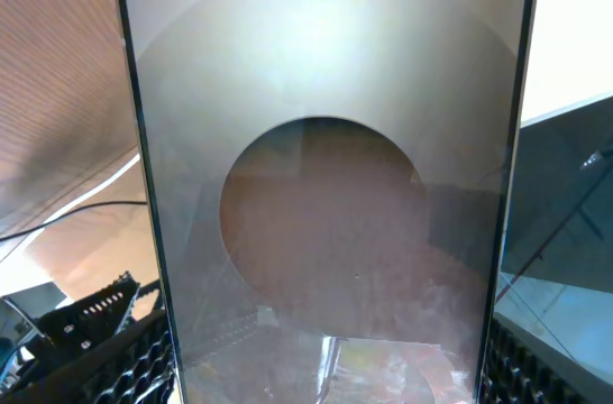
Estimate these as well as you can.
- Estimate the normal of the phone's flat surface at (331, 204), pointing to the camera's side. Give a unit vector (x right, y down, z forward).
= x=-0.08, y=0.29, z=-0.95
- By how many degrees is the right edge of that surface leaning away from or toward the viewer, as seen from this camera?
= 1 degree toward
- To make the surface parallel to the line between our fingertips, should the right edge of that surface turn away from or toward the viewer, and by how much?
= turn it 1 degree away from the viewer
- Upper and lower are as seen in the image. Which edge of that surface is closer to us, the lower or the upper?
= upper
